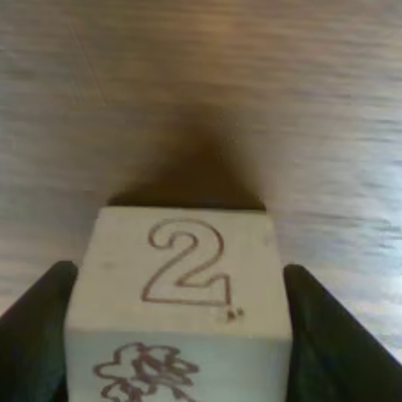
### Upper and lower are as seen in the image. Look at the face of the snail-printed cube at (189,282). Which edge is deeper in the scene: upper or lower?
Upper.

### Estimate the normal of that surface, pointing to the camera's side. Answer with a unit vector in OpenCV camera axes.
(0.05, -0.87, -0.49)

